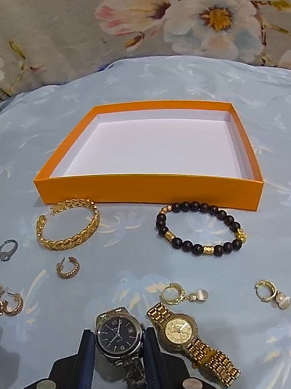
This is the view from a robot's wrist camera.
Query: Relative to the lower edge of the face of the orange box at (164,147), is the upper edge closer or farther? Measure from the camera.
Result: Farther.
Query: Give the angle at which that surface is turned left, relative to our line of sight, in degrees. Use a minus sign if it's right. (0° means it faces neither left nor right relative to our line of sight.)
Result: 7
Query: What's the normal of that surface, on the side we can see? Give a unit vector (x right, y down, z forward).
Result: x=-0.10, y=-0.77, z=-0.63
